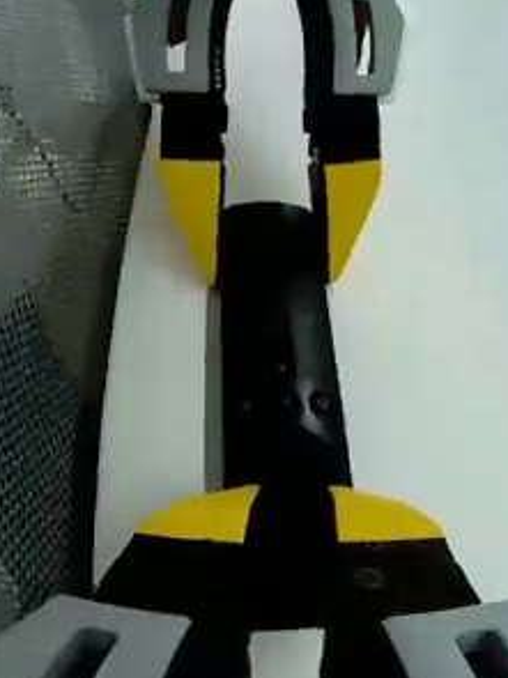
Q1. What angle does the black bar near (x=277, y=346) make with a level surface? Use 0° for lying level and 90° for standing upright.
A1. 2°

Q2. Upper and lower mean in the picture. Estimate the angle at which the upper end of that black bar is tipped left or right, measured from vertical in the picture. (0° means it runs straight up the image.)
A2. 2° left

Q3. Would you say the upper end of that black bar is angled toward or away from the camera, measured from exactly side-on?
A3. Away

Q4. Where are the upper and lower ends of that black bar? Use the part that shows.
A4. (x=271, y=202) and (x=283, y=488)

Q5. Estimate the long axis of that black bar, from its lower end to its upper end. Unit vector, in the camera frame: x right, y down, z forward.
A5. [-0.01, -0.87, 0.50]

